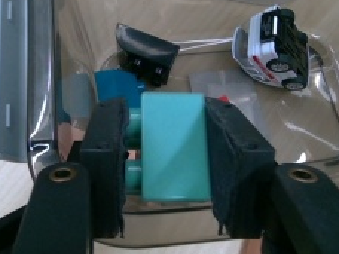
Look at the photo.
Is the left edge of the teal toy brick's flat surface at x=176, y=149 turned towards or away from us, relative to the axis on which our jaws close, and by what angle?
1° towards us

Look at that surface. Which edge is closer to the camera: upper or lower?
the lower edge

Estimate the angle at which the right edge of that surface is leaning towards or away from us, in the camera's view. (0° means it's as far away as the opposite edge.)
8° away from us

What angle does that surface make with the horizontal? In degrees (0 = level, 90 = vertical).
8°

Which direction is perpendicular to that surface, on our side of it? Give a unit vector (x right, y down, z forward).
[0.11, -0.43, -0.90]

